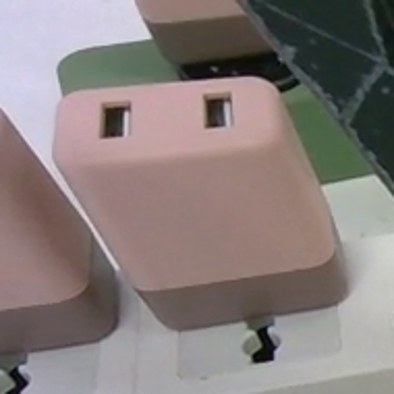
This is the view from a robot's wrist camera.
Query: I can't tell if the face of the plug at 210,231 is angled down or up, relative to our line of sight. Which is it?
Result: down
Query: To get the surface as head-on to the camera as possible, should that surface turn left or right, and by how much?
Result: turn it 2° right
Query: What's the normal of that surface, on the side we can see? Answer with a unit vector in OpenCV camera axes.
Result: [-0.03, 0.55, -0.83]
